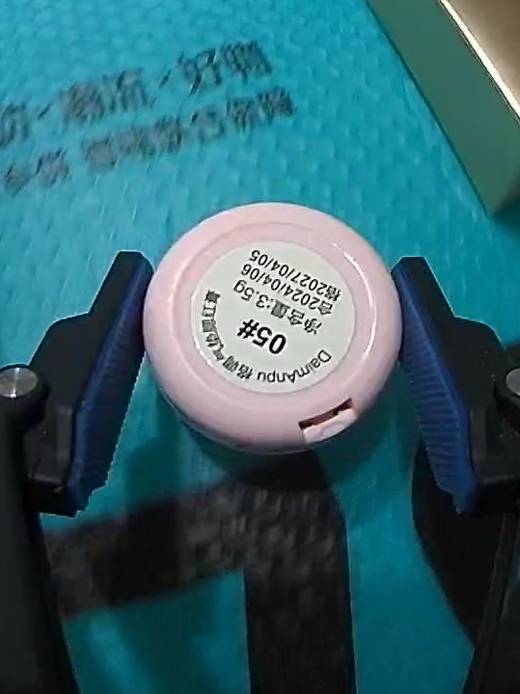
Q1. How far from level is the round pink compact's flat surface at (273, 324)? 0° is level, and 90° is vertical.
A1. 2°

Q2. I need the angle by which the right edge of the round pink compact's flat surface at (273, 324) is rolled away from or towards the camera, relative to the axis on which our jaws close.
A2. Away by 2°

